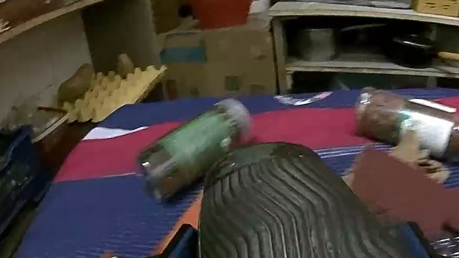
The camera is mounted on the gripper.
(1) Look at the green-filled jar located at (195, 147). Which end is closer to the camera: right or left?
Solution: left
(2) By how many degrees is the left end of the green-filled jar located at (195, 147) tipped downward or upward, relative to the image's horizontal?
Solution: 35 degrees down
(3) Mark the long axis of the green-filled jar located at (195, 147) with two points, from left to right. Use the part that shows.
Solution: (144, 184) and (248, 111)
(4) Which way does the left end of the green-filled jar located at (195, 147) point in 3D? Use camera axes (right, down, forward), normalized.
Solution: (-0.71, 0.49, -0.51)
